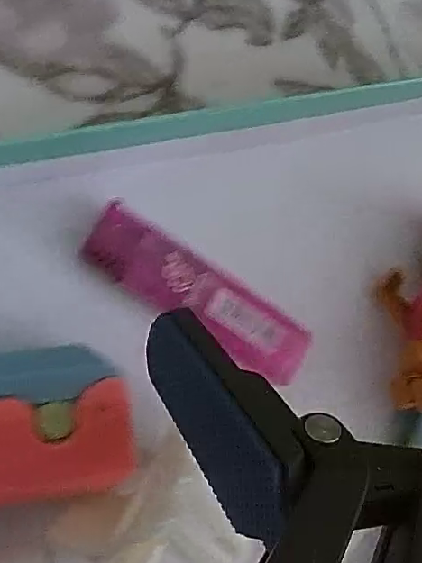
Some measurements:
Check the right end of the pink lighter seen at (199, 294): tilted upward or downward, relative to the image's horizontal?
down
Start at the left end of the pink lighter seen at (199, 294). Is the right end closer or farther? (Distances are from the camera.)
farther
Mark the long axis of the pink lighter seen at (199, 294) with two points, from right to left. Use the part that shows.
(303, 361) and (93, 227)
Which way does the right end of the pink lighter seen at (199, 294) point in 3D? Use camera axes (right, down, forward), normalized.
x=0.82, y=0.52, z=0.25
